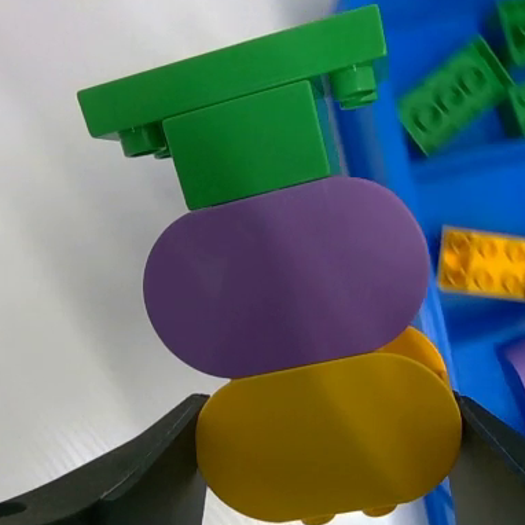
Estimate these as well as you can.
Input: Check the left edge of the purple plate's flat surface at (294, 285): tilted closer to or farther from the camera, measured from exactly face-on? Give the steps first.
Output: Normal (right, down, forward): x=-0.20, y=0.14, z=-0.97
Result: farther
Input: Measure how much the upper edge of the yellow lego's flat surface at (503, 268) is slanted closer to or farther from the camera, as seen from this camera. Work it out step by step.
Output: Normal (right, down, forward): x=0.05, y=-0.09, z=-0.99
Result: 5° farther
